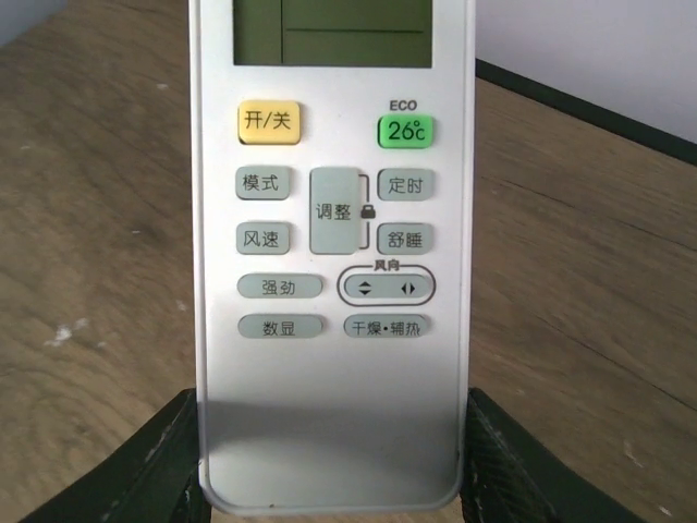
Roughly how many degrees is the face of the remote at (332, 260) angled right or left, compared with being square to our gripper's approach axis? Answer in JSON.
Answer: {"direction": "right", "degrees": 4}
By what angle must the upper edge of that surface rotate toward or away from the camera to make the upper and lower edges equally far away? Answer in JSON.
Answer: {"turn": "away", "degrees": 4}
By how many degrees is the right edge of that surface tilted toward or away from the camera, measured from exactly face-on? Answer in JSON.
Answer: {"direction": "away", "degrees": 1}
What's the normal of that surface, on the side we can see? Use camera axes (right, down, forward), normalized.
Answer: x=0.05, y=0.07, z=-1.00
